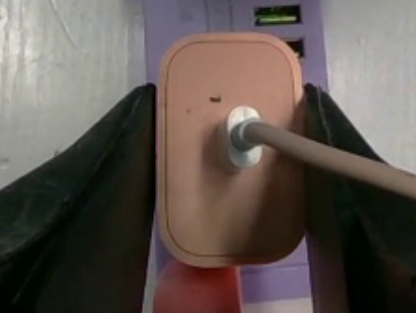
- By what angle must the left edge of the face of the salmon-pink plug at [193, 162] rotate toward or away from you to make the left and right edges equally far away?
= turn it 1 degree away from me
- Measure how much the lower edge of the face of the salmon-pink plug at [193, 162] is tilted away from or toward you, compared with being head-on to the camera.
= 2 degrees toward
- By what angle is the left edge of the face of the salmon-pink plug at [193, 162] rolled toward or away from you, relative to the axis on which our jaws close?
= 6 degrees toward
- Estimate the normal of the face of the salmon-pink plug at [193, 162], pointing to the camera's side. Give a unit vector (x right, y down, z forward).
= (0.03, -0.04, -1.00)
